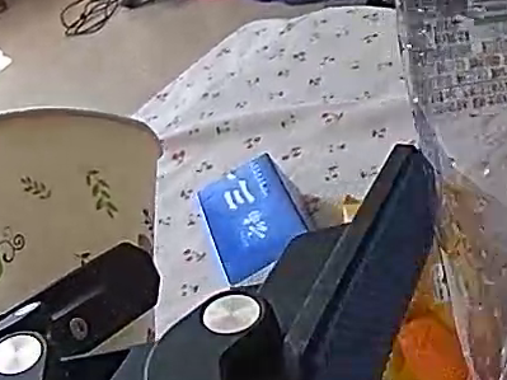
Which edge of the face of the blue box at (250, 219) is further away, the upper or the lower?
The upper edge
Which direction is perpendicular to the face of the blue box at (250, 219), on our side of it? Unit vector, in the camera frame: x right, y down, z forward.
(-0.45, -0.72, -0.53)
